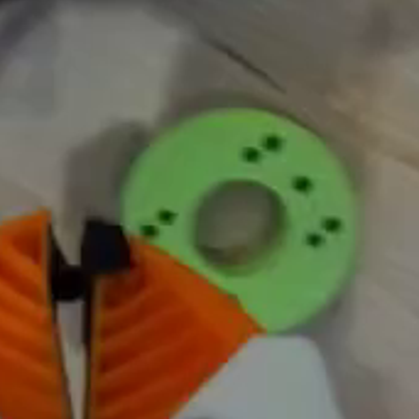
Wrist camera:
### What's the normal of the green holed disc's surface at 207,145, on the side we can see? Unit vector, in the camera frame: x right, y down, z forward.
x=0.09, y=0.20, z=-0.98

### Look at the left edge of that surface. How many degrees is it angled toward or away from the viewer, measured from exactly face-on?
5 deg toward

